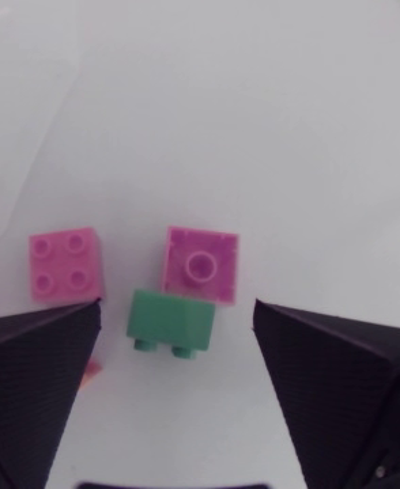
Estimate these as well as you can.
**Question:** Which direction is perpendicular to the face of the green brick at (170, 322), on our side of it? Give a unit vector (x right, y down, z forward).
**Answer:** x=0.14, y=-0.23, z=-0.96

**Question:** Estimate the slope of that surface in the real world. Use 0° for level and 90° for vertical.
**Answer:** 1 degree.

